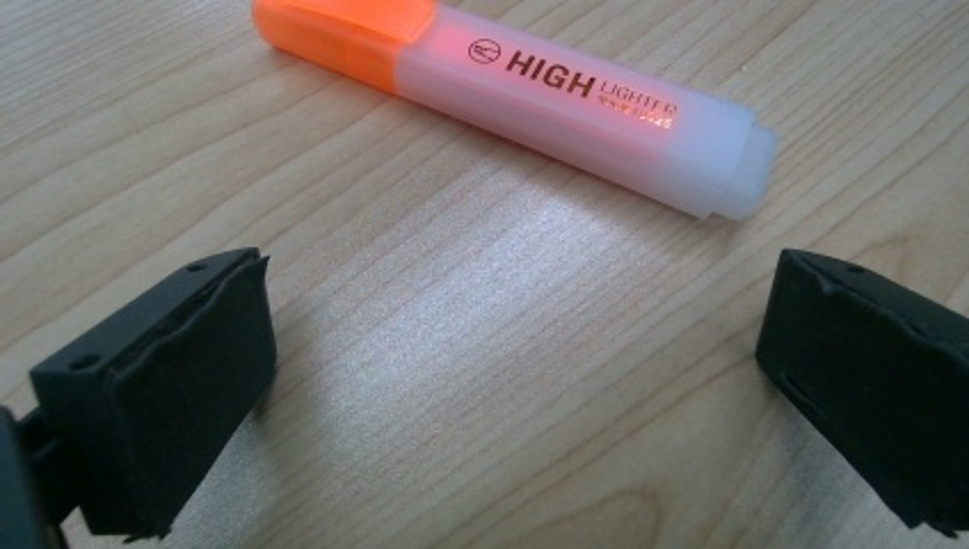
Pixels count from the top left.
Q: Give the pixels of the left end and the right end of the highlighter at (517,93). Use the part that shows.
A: (252,4) and (769,181)
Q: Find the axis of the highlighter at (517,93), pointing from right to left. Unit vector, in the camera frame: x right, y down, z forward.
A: x=-0.91, y=-0.38, z=0.17
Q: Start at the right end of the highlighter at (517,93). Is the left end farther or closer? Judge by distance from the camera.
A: farther
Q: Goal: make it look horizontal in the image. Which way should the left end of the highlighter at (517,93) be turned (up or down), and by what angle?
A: turn it down by 19 deg
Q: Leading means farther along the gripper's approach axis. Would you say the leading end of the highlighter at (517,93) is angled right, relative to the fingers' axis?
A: no
